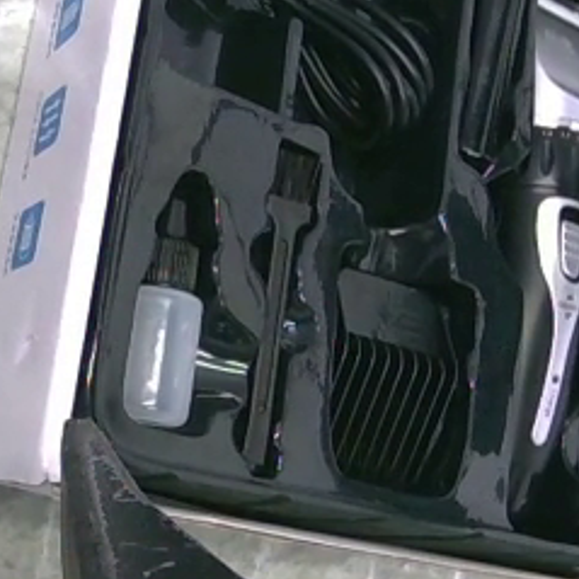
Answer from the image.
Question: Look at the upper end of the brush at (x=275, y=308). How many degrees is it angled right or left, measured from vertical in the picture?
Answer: Right by 8 degrees.

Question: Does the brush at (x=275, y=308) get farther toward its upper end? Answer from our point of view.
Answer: Yes.

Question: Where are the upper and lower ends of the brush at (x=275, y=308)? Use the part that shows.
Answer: (x=298, y=144) and (x=252, y=470)

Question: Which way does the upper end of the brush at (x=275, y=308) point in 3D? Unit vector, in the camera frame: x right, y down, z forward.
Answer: (0.13, -0.96, 0.26)

